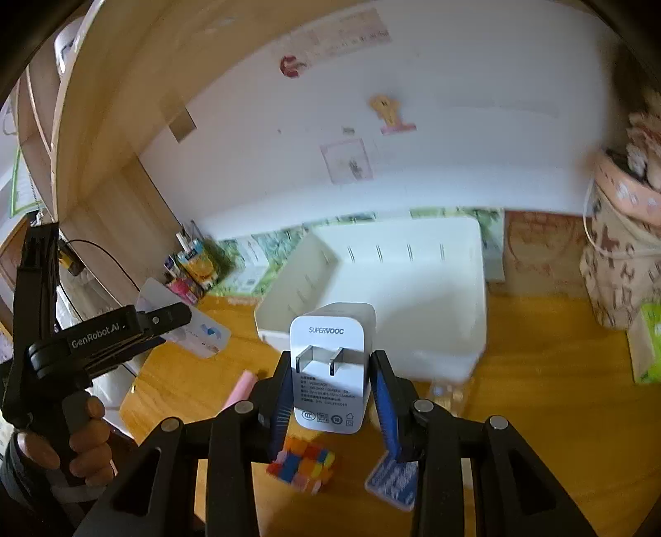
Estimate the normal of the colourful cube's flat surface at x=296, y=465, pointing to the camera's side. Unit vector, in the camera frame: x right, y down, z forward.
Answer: (-0.36, -0.73, -0.58)
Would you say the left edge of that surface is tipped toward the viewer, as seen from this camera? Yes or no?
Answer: no
